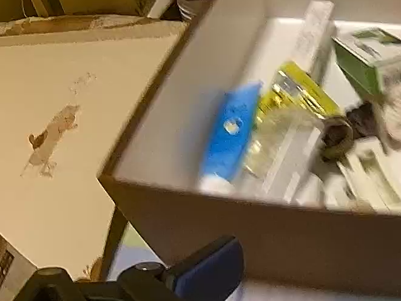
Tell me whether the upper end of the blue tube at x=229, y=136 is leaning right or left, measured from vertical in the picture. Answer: Right
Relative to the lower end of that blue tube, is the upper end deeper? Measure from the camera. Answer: Yep
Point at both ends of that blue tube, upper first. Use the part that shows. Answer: x=249, y=78 and x=211, y=195
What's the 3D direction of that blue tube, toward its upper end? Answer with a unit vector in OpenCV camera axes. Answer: x=0.28, y=-0.73, z=0.62
